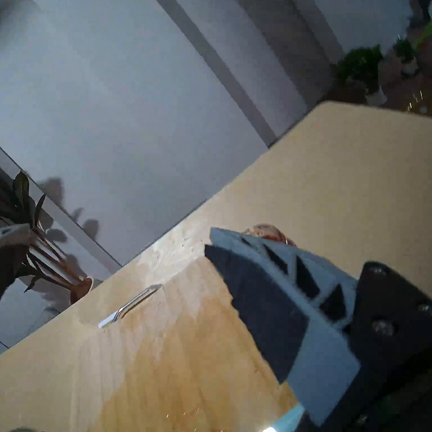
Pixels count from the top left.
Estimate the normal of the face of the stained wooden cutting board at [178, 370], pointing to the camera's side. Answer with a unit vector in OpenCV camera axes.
x=-0.53, y=-0.63, z=-0.57
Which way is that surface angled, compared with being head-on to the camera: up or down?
up
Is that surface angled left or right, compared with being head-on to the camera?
left
